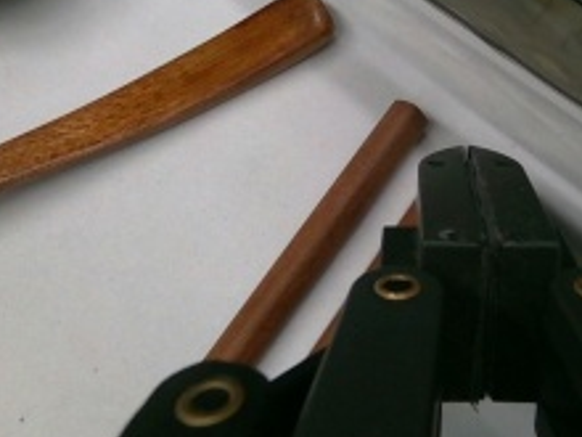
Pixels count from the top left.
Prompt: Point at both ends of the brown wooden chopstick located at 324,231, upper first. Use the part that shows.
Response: 416,106 and 222,369

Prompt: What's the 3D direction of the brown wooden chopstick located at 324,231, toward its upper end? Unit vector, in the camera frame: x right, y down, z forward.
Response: (0.60, -0.80, 0.08)

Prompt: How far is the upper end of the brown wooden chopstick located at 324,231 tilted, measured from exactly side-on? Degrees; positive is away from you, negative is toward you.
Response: 6

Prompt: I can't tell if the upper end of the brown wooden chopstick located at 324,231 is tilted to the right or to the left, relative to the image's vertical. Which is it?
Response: To the right

